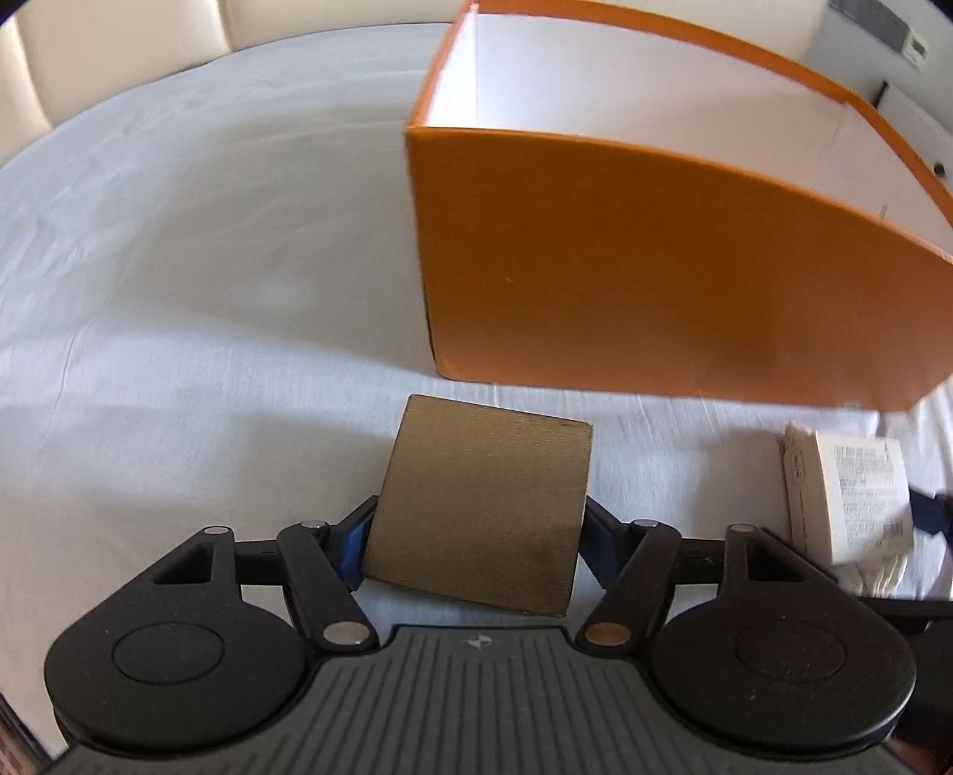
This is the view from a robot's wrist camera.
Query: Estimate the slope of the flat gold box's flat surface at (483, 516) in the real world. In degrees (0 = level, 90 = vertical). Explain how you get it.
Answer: Normal (right, down, forward): [-0.03, -0.44, -0.90]
Up: [0.02, -0.50, -0.87]
Result: 5 degrees
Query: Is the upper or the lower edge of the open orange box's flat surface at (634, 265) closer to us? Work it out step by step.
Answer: Normal (right, down, forward): [-0.09, 0.86, -0.51]
Result: upper
